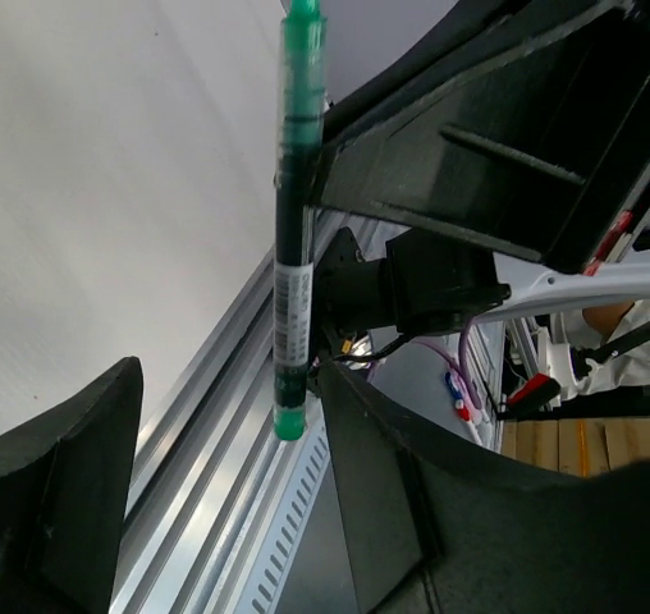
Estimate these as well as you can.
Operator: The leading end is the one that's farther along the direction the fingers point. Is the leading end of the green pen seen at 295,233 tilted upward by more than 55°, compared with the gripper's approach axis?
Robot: yes
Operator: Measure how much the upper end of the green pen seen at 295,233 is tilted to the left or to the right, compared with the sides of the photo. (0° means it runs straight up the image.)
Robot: to the right by 2°
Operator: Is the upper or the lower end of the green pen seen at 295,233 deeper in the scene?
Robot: the lower end
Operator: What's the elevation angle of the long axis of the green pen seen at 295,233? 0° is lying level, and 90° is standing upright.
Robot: 27°
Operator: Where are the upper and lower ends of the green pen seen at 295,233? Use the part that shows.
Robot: 304,0 and 286,440
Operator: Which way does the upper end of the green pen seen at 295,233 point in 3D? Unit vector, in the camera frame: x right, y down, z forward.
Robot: (0.07, -0.87, -0.50)
